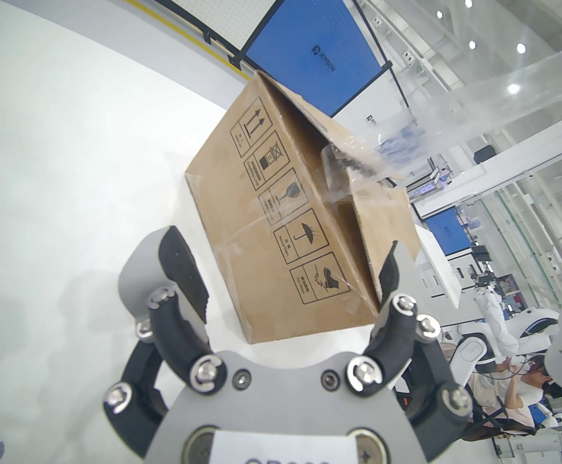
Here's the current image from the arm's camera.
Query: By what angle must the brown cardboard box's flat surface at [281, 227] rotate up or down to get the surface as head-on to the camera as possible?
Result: Turn it up by 8 degrees.
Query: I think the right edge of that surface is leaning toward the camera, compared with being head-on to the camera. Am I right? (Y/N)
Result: Y
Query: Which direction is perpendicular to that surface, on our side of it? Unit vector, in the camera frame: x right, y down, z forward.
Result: (-0.60, 0.13, -0.79)
